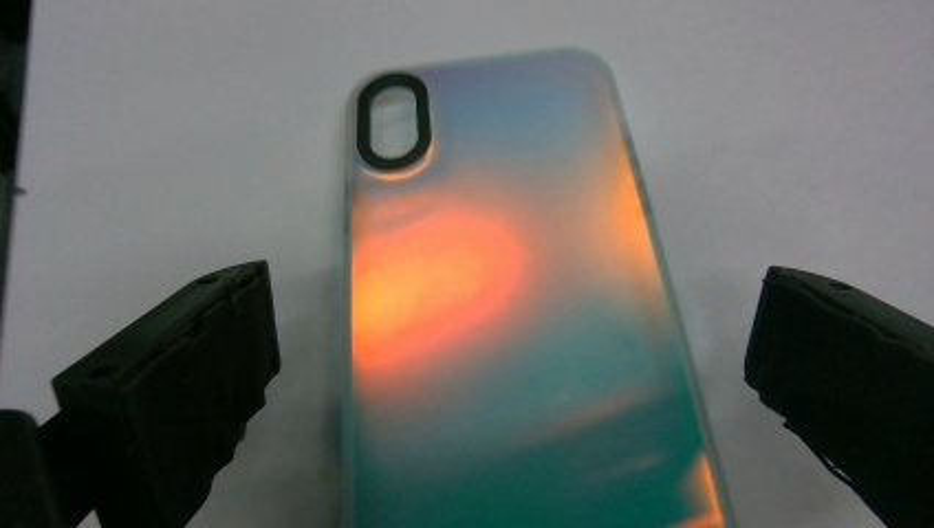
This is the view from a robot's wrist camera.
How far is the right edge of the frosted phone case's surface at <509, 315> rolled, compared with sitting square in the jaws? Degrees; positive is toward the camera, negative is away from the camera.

3

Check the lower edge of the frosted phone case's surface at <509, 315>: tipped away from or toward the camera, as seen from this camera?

Toward

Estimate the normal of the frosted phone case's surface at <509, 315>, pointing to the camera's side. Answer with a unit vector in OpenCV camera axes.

(-0.06, -0.36, -0.93)

